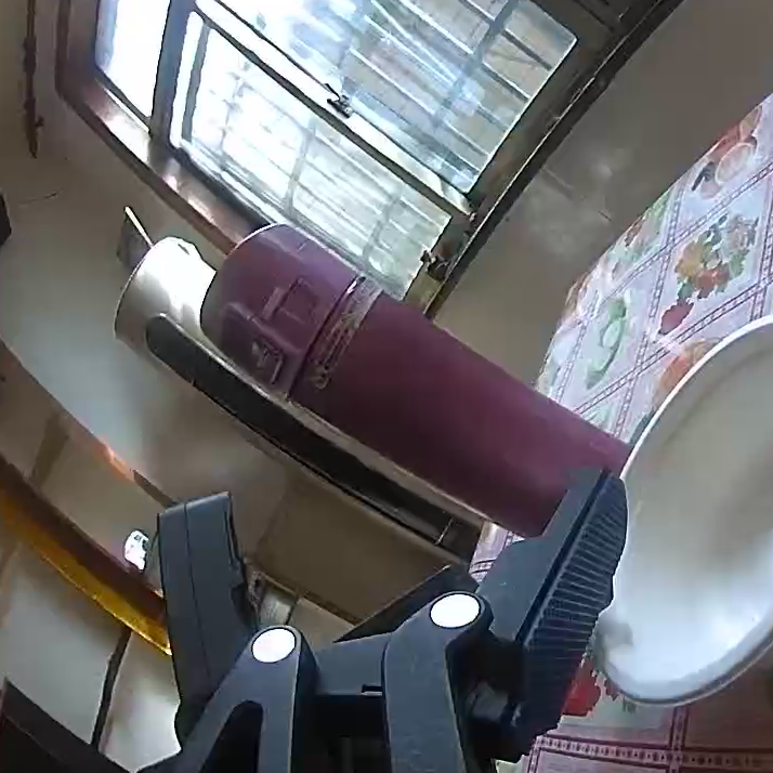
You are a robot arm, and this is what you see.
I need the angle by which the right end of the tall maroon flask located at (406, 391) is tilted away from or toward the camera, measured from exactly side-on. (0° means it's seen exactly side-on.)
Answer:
5 deg away
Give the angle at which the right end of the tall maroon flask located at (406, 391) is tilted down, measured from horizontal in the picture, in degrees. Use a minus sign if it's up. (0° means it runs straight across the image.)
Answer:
33
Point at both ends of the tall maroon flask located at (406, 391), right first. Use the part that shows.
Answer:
(603, 506) and (225, 258)
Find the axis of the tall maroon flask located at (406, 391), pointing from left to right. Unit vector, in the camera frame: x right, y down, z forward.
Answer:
(0.85, 0.52, 0.04)
